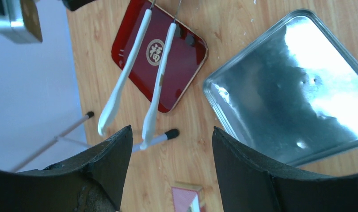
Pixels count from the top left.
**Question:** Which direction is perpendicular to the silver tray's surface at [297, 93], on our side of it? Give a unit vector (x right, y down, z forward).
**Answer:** x=-0.58, y=0.07, z=-0.81

